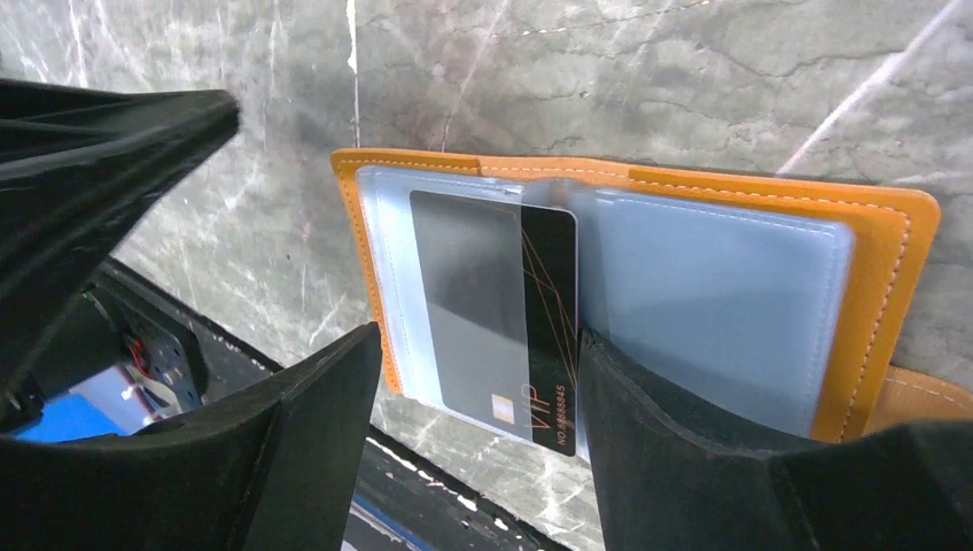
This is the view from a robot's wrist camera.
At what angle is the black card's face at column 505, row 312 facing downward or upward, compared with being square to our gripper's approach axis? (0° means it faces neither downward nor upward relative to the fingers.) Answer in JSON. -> {"direction": "up", "degrees": 20}
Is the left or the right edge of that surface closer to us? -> Right
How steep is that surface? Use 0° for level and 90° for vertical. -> 2 degrees
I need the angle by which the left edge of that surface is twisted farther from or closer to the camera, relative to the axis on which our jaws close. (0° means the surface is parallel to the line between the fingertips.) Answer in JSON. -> {"direction": "farther", "degrees": 29}
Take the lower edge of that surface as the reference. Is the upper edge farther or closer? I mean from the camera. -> Closer
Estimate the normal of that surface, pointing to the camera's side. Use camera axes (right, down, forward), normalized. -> x=-0.51, y=0.44, z=-0.74
